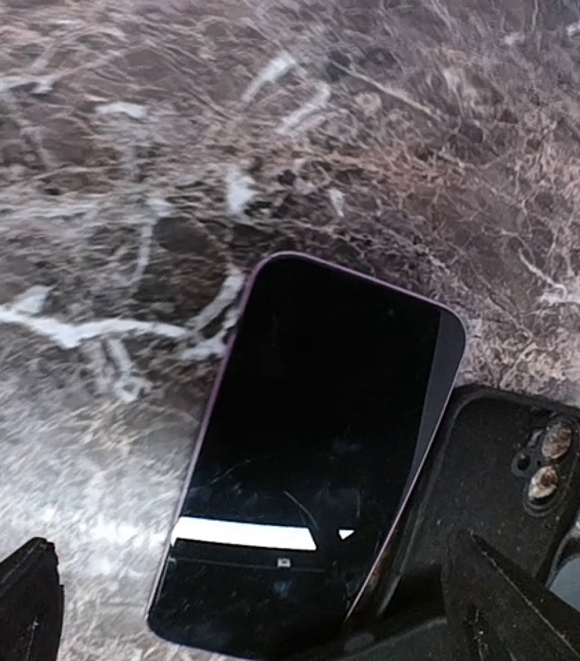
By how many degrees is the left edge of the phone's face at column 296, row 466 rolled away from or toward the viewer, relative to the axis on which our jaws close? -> 2 degrees toward
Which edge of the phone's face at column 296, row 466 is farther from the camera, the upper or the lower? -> lower
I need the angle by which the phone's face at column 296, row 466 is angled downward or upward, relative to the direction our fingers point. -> 19 degrees up
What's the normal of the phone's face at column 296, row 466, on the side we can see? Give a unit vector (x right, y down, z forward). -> x=0.10, y=0.11, z=-0.99
